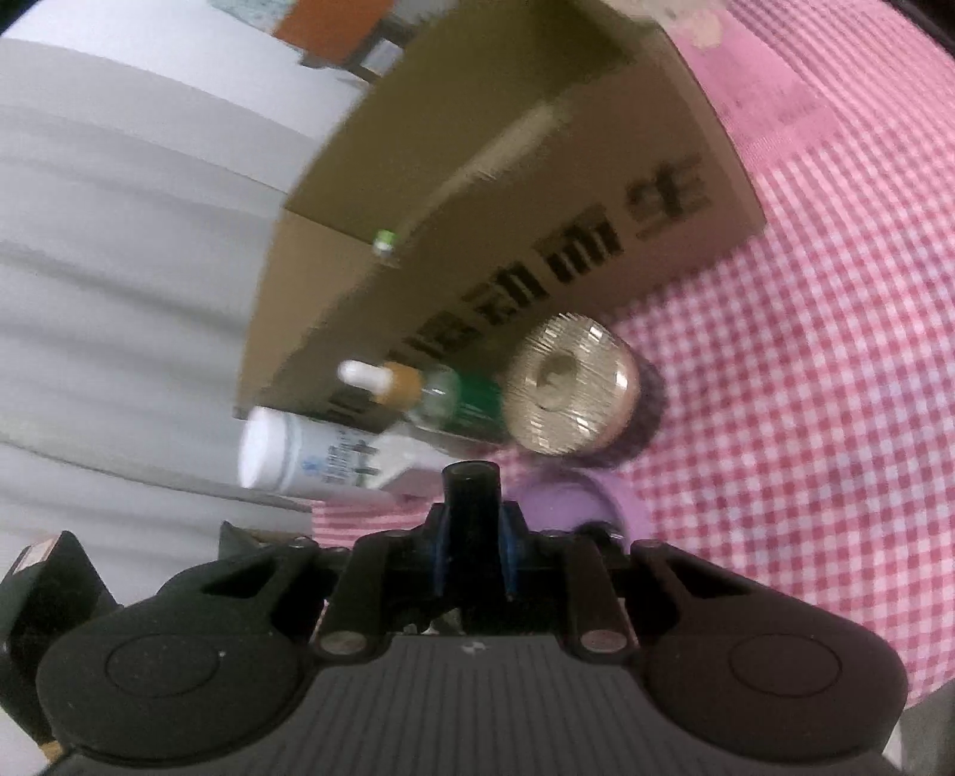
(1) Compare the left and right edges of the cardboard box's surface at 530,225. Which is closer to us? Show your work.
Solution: Normal (right, down, forward): x=0.11, y=0.90, z=-0.42
Result: left
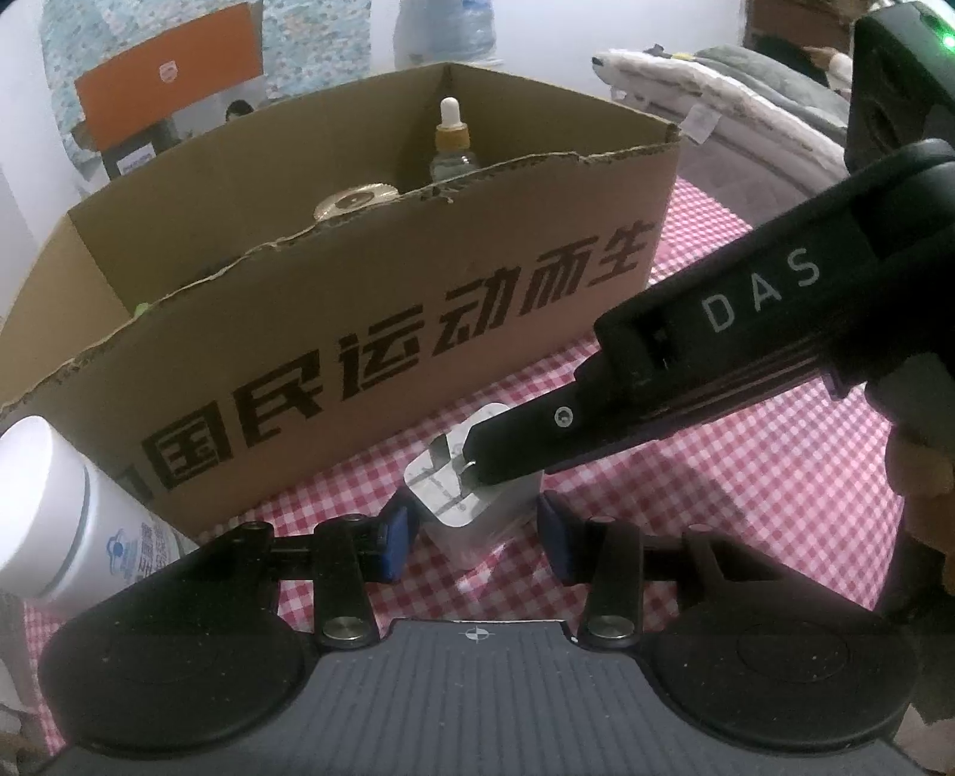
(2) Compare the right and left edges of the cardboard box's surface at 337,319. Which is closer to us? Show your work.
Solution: Normal (right, down, forward): x=0.52, y=0.67, z=-0.52
Result: left
